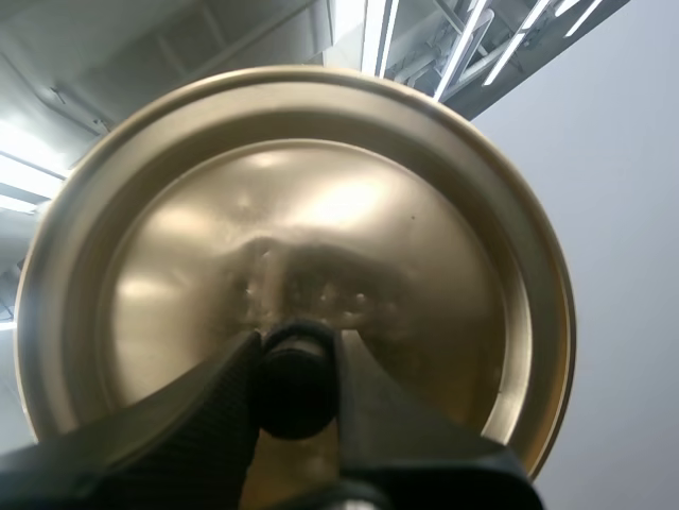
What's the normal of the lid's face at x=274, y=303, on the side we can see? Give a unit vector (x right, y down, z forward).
x=0.01, y=0.02, z=-1.00
